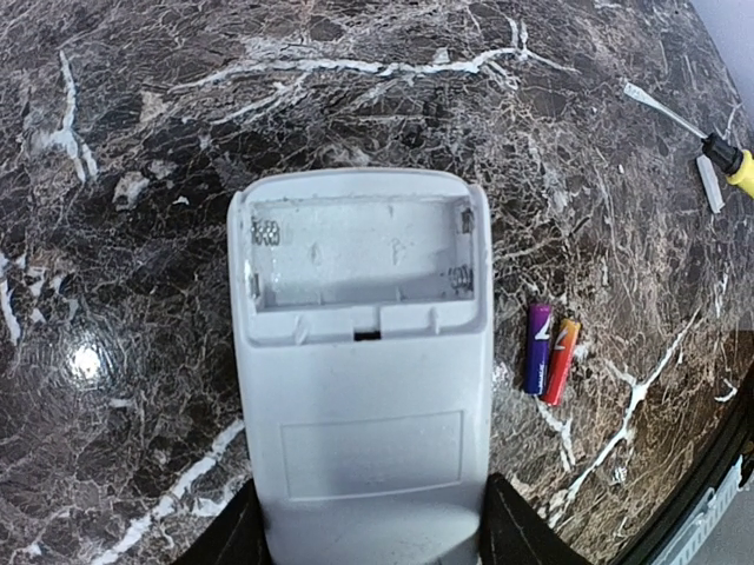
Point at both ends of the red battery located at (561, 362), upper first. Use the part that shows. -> (570, 320) and (550, 404)
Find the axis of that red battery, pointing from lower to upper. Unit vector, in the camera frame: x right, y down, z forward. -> [0.27, -0.95, 0.16]
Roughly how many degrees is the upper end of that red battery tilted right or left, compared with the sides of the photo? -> right by 13°
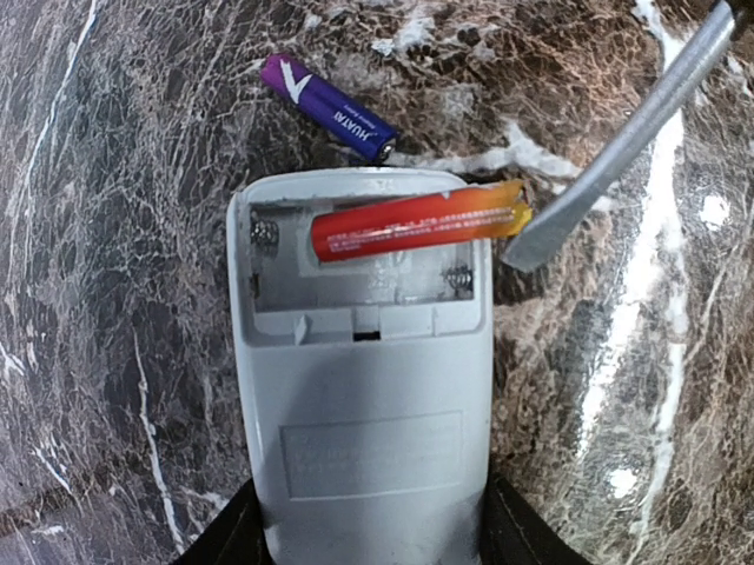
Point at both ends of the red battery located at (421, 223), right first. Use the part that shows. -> (532, 207) and (311, 241)
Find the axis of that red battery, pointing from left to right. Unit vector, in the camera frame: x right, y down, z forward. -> [0.94, -0.12, -0.31]
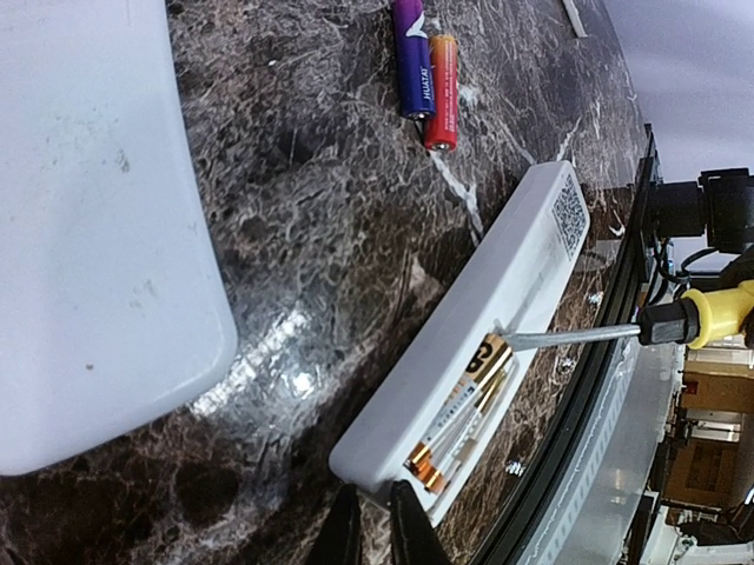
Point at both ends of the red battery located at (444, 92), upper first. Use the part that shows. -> (445, 35) and (443, 149)
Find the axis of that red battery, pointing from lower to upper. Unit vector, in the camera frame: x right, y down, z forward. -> [0.08, -1.00, 0.06]
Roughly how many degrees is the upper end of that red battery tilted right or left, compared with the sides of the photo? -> right by 1°
